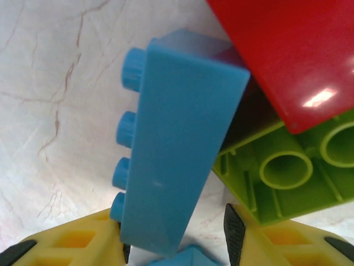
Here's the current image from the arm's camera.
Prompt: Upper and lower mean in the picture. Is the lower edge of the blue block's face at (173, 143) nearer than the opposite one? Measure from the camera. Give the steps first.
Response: Normal (right, down, forward): [-0.17, 0.49, -0.85]
Result: no

